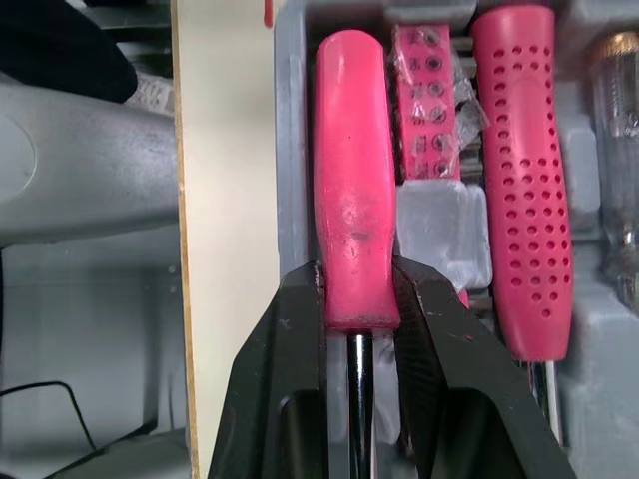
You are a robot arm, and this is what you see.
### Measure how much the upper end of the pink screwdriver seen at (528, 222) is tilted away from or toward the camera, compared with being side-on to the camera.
4 deg away from the camera

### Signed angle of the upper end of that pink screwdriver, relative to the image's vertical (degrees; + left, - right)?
3

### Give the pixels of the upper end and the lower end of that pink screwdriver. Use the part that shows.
(515, 3) and (539, 439)

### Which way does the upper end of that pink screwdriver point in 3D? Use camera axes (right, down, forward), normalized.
x=-0.04, y=-1.00, z=0.04

